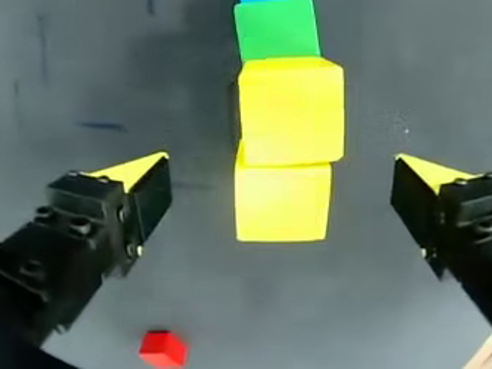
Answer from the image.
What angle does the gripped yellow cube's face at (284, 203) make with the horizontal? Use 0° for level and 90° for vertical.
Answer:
1 degree
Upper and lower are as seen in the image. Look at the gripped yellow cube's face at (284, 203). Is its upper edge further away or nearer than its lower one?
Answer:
nearer
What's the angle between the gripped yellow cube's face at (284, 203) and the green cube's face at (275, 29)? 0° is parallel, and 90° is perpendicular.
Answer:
0 degrees
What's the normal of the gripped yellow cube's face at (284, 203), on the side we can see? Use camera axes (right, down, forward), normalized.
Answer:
(-0.05, 0.47, -0.88)
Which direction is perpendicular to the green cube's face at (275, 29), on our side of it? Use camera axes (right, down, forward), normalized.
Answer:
(-0.05, 0.47, -0.88)
